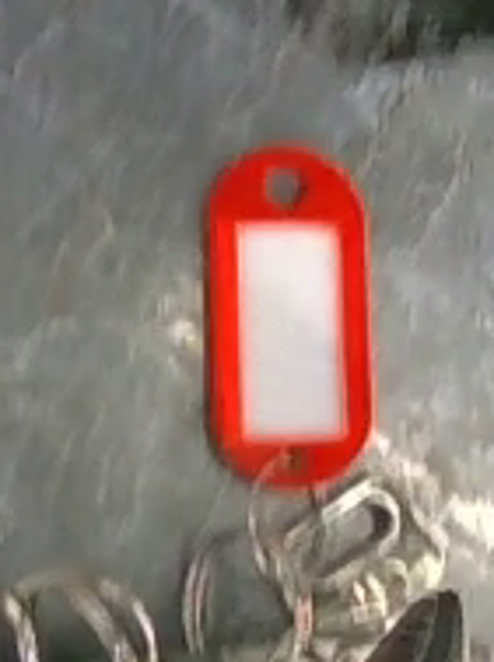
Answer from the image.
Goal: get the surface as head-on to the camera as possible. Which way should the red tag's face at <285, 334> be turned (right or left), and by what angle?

turn it left by 11°

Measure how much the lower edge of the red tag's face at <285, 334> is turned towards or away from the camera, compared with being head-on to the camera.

towards by 8°

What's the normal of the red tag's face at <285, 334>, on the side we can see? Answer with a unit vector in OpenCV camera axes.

x=0.16, y=-0.14, z=-0.98

